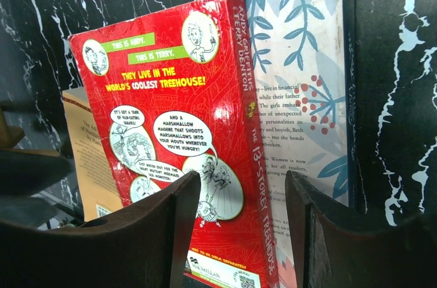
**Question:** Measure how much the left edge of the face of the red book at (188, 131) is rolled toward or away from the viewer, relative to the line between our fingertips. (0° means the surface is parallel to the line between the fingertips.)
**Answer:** away by 29°

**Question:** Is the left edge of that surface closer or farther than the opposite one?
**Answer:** farther

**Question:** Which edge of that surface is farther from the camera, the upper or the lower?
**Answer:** lower

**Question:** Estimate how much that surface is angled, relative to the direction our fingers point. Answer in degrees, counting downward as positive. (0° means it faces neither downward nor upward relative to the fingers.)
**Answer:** -26

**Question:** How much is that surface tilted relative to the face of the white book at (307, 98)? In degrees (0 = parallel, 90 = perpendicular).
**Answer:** 2°

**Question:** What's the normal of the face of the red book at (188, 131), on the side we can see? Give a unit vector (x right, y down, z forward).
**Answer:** [-0.58, 0.35, -0.74]

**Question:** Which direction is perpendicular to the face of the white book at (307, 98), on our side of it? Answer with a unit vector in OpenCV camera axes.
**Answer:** [-0.60, 0.36, -0.72]

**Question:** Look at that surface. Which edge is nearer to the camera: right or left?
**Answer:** right

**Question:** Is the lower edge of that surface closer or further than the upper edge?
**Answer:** further

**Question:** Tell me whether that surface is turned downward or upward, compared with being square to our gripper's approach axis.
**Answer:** up

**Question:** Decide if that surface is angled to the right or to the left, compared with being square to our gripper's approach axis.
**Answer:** left

